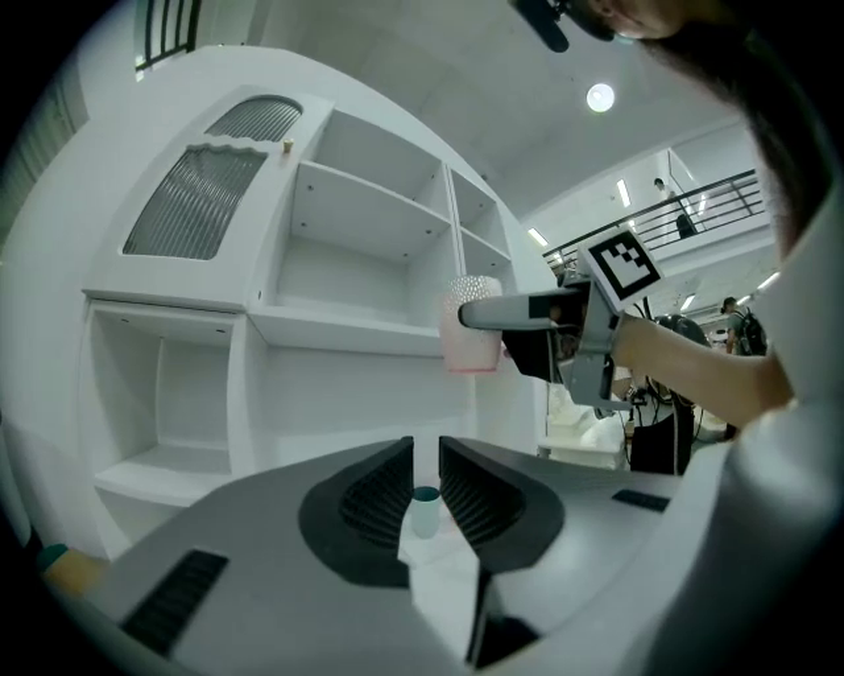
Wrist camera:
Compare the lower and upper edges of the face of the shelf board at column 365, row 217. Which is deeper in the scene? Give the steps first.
Normal (right, down, forward): (0.03, 0.98, -0.21)
Result: The lower edge.
